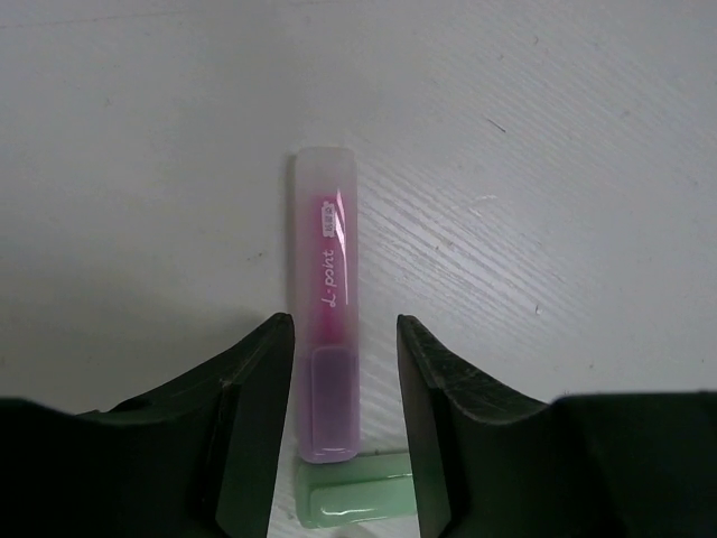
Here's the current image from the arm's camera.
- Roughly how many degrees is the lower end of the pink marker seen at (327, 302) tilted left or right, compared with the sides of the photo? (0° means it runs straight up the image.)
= 1° right
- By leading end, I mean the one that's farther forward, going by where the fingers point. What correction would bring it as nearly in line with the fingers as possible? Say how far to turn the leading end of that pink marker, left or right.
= turn it 1° right
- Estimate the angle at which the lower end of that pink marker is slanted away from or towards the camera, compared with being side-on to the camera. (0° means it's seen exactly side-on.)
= 3° towards the camera
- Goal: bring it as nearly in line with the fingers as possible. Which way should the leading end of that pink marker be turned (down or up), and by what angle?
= turn it 33° down
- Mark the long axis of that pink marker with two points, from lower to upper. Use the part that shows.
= (329, 462) and (325, 148)
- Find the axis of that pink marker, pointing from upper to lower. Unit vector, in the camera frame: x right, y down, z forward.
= (0.02, 0.99, -0.12)
